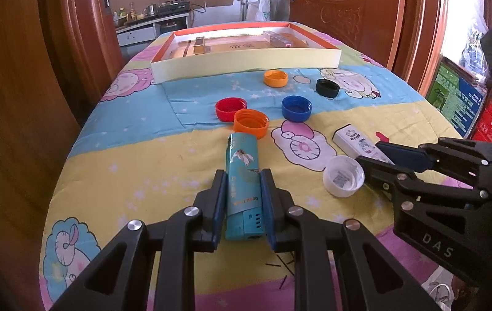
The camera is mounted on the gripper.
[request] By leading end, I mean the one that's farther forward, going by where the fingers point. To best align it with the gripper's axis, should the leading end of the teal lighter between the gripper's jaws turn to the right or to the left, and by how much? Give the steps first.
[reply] Ends: upper 241,132; lower 245,240
Axis, lower to upper (right, down, forward): [-0.04, -0.79, 0.61]
Fingers: [-0.02, -0.41, 0.91]
Result: Turn it to the right by 2°.
